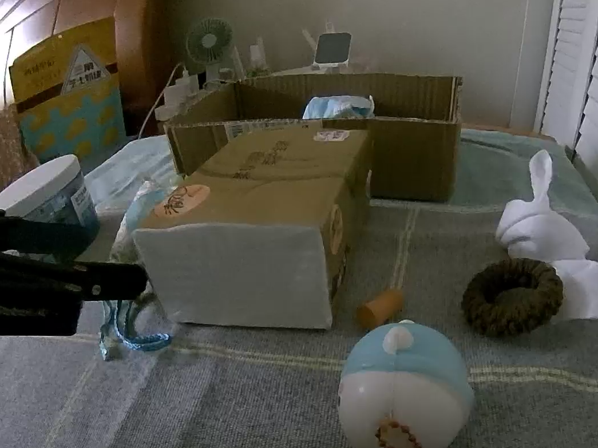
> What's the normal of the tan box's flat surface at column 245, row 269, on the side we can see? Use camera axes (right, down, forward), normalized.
[-0.27, 0.46, -0.85]
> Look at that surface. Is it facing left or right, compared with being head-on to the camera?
left
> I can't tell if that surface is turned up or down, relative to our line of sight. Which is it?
down
